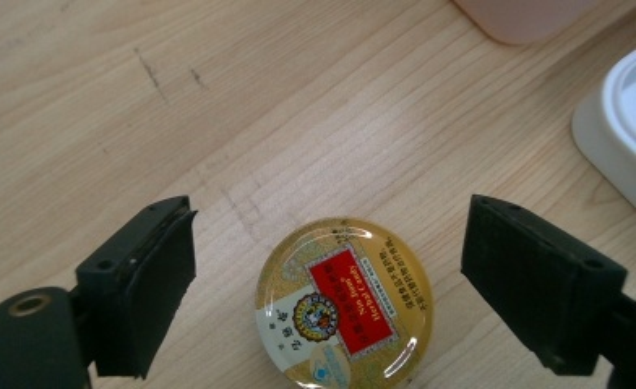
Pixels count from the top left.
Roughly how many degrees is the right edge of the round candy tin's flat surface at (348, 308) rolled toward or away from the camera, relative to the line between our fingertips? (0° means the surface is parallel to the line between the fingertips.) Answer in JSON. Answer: {"direction": "toward", "degrees": 5}
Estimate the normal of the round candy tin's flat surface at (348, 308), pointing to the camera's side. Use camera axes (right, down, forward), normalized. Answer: [-0.02, -0.23, -0.97]
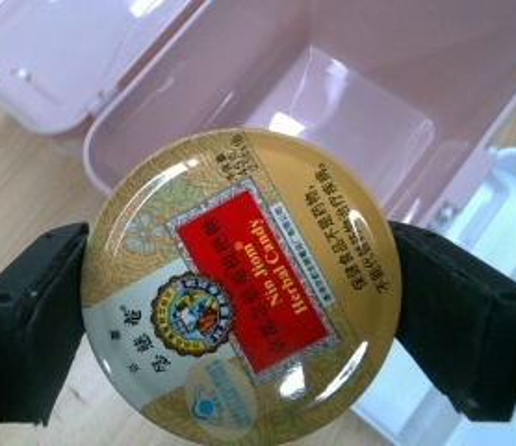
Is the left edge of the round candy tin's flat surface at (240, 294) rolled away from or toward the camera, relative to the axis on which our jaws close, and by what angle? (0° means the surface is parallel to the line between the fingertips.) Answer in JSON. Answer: {"direction": "away", "degrees": 2}
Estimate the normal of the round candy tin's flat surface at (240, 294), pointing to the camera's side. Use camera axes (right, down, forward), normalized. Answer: [0.12, -0.01, -0.99]
